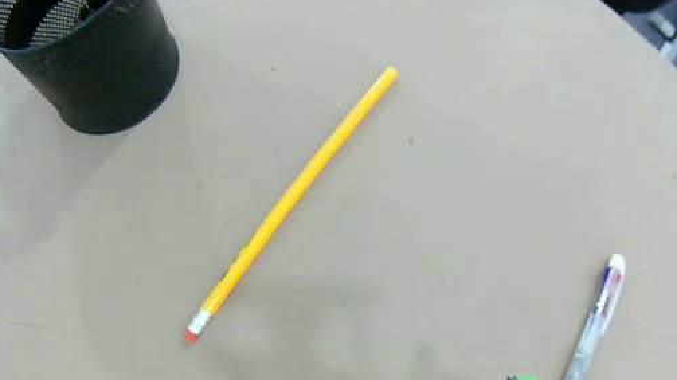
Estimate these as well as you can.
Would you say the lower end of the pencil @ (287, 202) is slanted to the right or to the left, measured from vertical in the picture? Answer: left
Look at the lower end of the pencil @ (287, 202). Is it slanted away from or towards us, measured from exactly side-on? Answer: towards
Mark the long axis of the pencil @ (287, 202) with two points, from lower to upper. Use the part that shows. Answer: (187, 340) and (395, 68)
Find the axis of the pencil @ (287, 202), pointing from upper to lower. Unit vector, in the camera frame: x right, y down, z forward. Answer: (-0.57, 0.76, -0.30)
